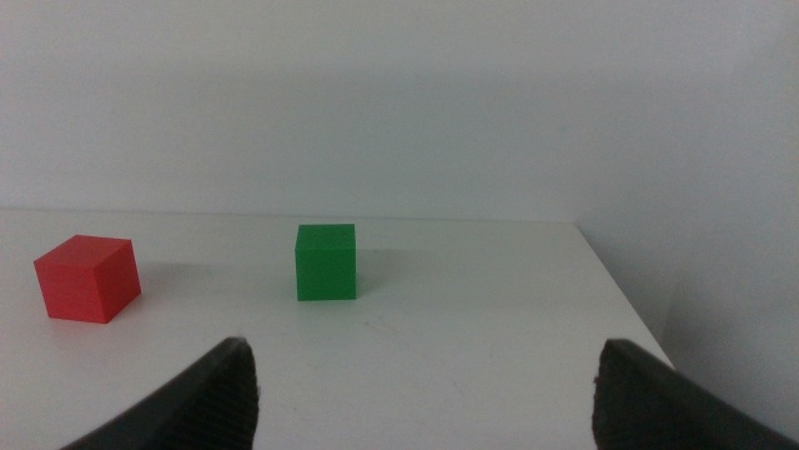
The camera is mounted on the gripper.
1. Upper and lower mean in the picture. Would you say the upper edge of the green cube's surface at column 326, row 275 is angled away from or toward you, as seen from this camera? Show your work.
Normal (right, down, forward): (0.16, 0.44, -0.88)
Result: Toward me.
